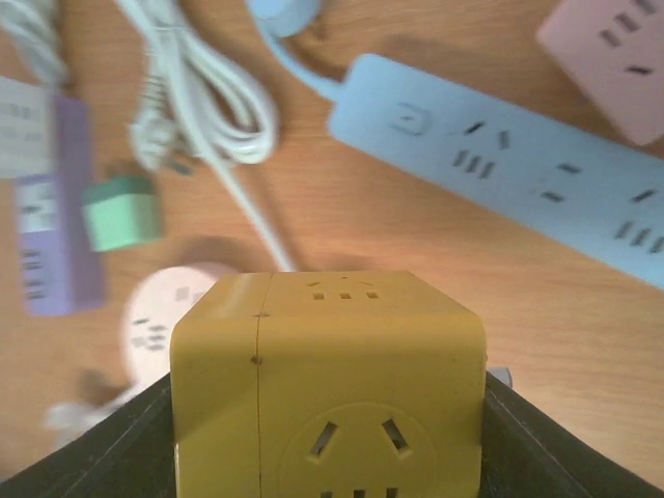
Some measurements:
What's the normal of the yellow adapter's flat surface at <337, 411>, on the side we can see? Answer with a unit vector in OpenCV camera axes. x=0.06, y=0.09, z=-0.99
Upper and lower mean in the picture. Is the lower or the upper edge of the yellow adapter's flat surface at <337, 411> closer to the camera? the upper edge
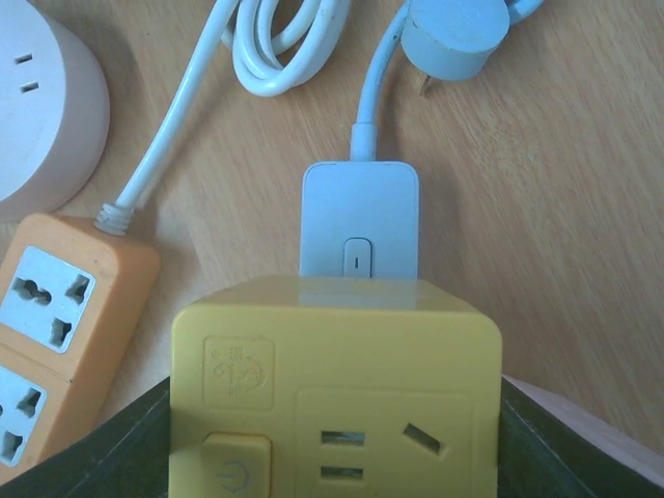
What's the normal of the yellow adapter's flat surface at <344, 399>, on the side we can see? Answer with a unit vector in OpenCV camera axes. x=-0.03, y=0.00, z=-1.00
